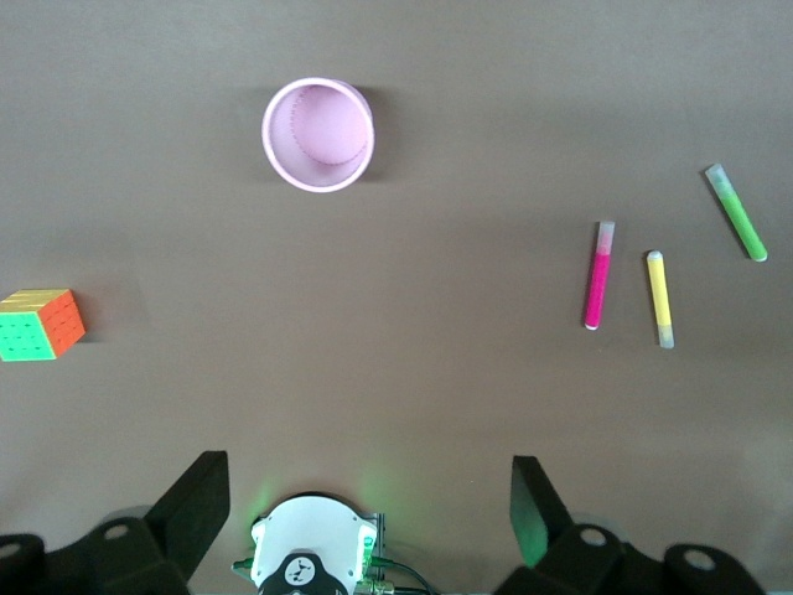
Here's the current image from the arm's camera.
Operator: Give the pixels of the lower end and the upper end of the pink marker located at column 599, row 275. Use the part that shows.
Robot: column 591, row 329 and column 608, row 221
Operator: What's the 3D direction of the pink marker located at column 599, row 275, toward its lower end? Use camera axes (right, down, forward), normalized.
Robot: x=0.03, y=0.91, z=0.41
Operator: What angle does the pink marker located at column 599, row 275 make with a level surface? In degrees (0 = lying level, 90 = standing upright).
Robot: 1 degree
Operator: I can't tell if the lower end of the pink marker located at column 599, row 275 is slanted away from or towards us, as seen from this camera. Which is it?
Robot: away
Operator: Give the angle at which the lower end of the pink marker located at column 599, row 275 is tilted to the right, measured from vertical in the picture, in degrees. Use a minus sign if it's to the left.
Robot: -9
